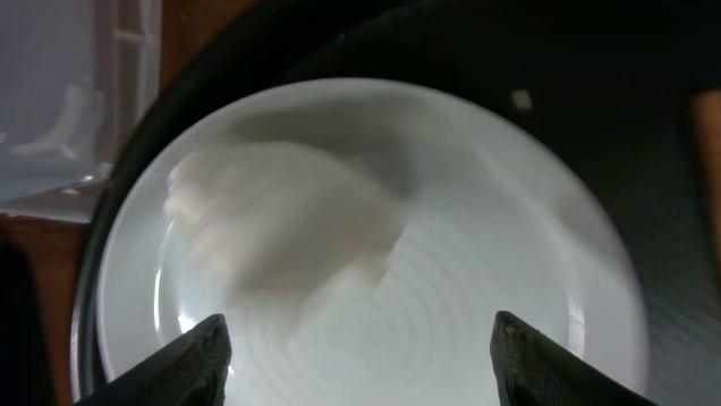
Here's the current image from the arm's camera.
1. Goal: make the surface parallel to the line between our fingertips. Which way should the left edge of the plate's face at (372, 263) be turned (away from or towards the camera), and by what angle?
turn it towards the camera by 7°
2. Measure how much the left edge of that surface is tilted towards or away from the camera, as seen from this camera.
away from the camera by 7°
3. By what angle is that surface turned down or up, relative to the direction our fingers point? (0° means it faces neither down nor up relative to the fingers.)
up by 12°
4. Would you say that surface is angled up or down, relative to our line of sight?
down
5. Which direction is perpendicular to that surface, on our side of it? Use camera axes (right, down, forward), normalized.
[-0.14, 0.24, -0.96]
